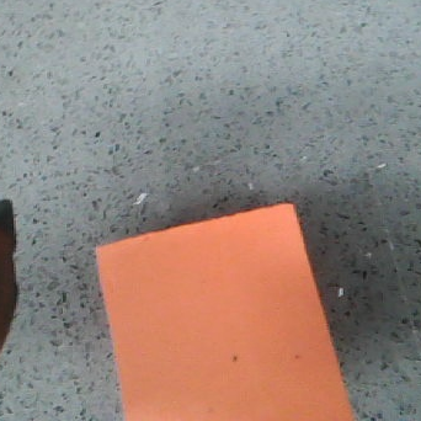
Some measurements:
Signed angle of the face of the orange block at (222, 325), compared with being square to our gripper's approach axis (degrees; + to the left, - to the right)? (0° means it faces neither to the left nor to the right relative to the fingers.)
0
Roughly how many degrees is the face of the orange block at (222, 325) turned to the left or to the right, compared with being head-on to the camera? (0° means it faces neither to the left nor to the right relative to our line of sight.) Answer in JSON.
{"direction": "right", "degrees": 3}
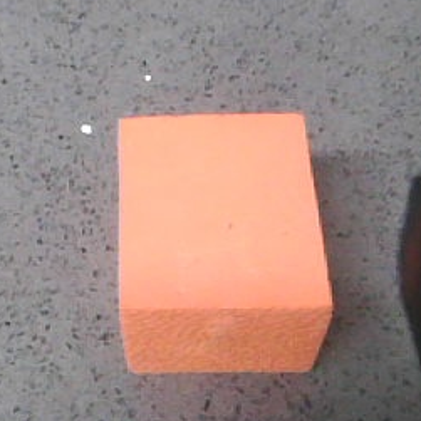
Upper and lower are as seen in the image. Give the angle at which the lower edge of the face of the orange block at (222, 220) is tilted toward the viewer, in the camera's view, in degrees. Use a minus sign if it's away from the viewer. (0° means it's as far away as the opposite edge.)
25
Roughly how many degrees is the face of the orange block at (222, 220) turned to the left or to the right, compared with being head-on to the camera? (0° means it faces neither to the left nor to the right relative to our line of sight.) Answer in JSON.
{"direction": "right", "degrees": 2}
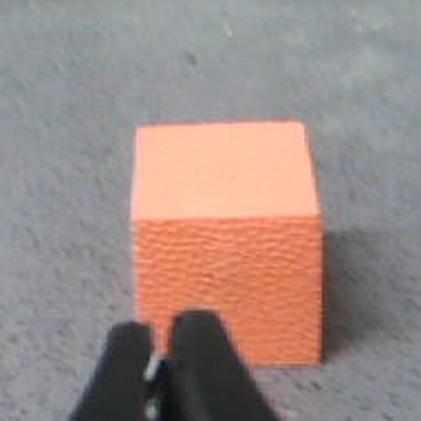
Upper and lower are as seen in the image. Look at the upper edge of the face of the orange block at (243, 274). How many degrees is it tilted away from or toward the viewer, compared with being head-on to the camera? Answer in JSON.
{"direction": "toward", "degrees": 40}
